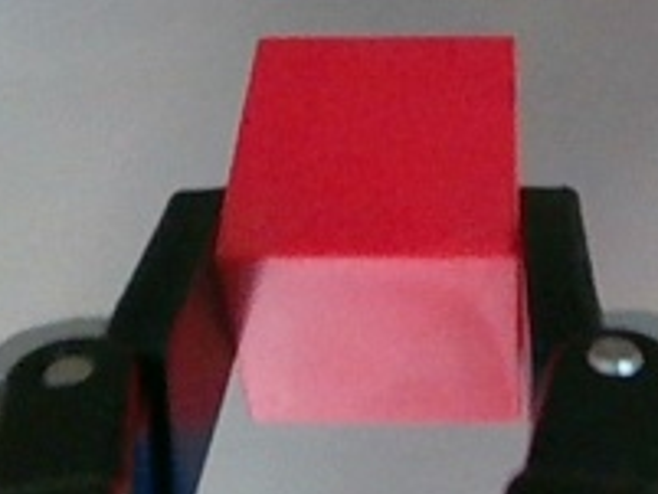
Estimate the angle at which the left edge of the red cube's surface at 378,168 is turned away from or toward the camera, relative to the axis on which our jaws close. away by 2°
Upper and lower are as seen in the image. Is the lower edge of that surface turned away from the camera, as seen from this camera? no
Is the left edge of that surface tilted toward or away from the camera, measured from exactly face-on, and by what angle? away by 6°
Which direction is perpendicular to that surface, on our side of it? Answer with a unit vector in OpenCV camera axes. x=-0.11, y=-0.63, z=-0.77
